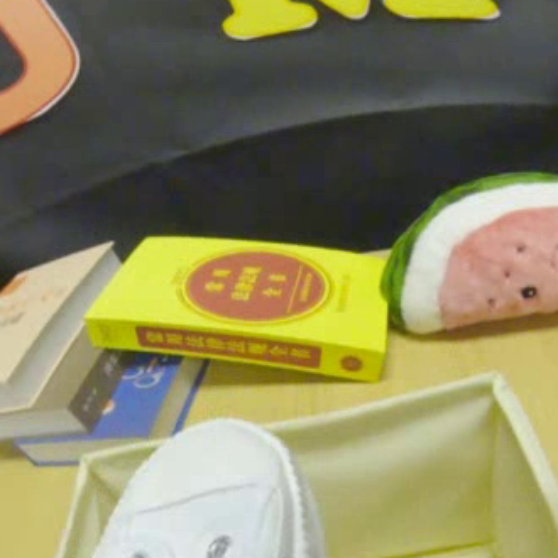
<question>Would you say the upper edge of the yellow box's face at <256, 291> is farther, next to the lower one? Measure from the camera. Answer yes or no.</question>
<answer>yes</answer>
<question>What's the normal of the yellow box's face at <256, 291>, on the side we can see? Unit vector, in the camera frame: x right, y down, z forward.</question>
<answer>(-0.01, -0.81, -0.59)</answer>
